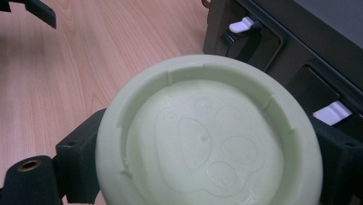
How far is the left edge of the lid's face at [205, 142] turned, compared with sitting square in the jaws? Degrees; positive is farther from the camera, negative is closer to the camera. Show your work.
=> Normal (right, down, forward): (0.02, -0.50, -0.87)
Line between the fingertips: (1.00, 0.01, 0.01)
Result: -1
